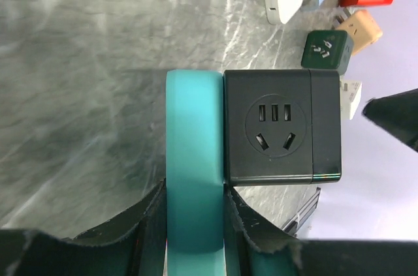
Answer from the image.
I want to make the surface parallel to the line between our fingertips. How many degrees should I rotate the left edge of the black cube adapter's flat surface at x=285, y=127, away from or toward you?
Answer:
turn it 3° away from me
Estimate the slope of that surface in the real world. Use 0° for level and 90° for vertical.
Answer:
53°
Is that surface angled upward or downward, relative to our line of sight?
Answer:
up
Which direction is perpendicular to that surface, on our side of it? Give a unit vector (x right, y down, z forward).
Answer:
x=0.05, y=-0.11, z=-0.99
